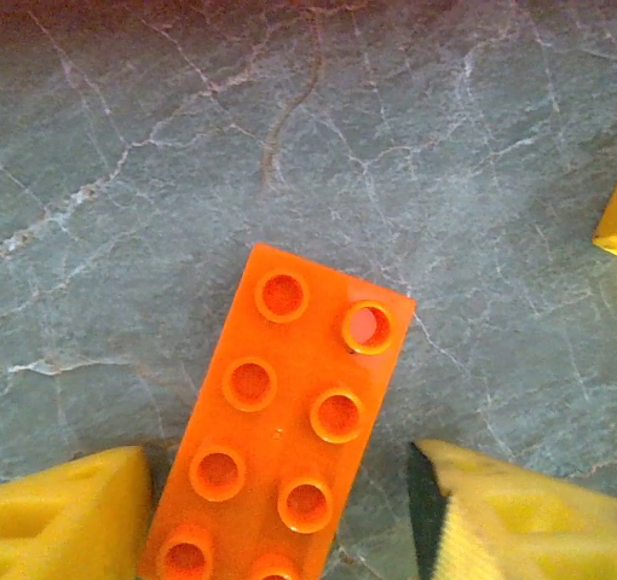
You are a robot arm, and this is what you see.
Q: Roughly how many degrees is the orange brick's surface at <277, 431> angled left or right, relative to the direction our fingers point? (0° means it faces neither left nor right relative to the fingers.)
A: 4° right
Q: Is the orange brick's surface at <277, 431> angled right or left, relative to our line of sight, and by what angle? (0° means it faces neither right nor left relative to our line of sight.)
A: 3° right
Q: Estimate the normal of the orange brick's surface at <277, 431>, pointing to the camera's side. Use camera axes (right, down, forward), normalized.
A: (0.11, 0.02, -0.99)
